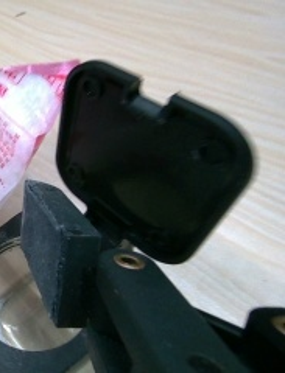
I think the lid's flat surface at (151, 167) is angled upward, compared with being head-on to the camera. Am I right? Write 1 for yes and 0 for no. 0
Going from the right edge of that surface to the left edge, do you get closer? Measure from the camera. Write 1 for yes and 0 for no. 0
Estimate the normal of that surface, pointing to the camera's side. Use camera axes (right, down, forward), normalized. [-0.62, 0.47, -0.63]
